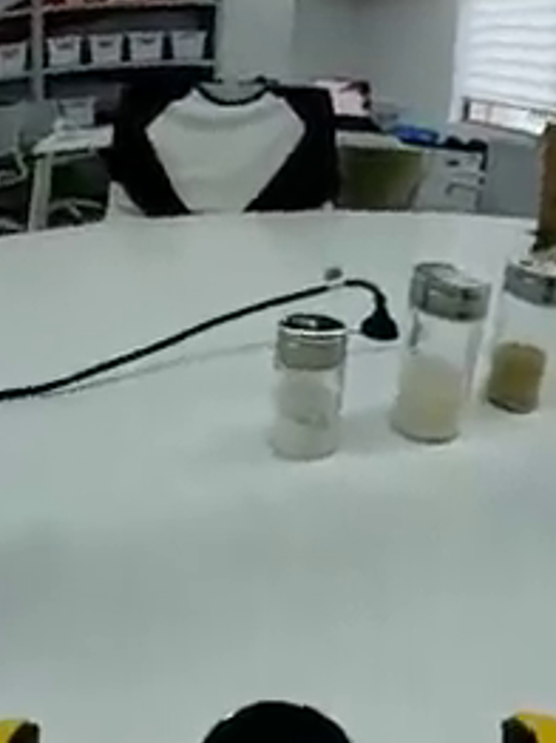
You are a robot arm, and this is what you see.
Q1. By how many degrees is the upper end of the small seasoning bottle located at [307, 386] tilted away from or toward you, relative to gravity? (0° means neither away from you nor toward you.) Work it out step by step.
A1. Ends: upper [312, 314]; lower [302, 459]
Axis, lower to upper (right, down, forward): (0.04, -0.90, -0.43)
Up: (0.05, -0.89, -0.45)
Result: Away from me by 1 degree

